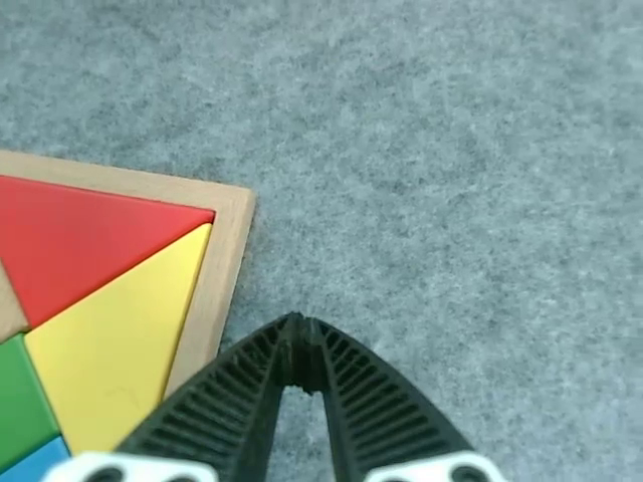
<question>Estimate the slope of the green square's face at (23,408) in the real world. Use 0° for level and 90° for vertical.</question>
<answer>2°</answer>
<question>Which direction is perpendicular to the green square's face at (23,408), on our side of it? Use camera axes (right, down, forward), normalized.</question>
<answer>(-0.07, -0.28, -0.96)</answer>
